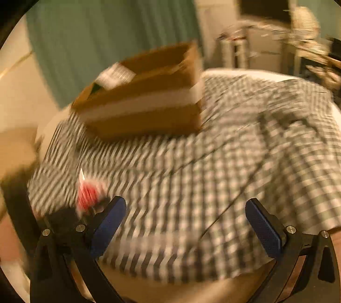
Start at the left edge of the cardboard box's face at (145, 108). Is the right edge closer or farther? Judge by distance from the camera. Closer
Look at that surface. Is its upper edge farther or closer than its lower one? Closer
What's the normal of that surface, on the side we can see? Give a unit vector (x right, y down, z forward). x=-0.11, y=0.80, z=-0.59
